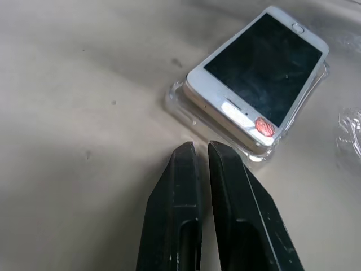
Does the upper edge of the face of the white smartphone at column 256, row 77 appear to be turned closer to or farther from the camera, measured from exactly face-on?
farther
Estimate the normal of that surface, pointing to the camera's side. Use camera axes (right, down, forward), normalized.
(0.23, -0.49, -0.84)
